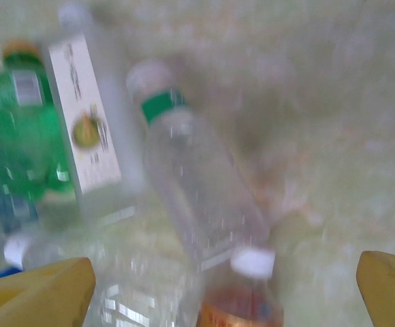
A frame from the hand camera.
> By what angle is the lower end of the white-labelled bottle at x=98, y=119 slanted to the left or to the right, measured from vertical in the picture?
To the right by 12 degrees.
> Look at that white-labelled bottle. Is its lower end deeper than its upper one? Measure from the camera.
No.
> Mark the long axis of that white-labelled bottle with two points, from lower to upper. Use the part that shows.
x=119, y=218 and x=73, y=2
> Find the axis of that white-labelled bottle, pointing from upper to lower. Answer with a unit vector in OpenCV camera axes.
x=0.27, y=0.94, z=-0.22
